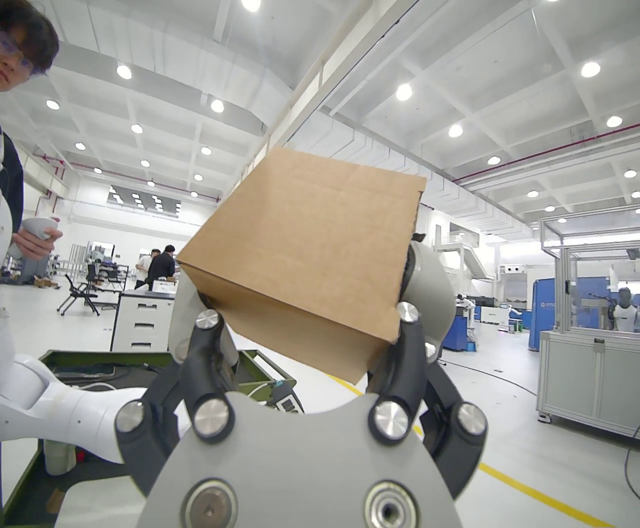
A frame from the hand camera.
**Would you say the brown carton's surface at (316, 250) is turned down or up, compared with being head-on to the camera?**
up

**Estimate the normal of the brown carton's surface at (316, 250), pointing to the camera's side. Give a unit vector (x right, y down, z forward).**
x=0.03, y=-0.54, z=-0.84

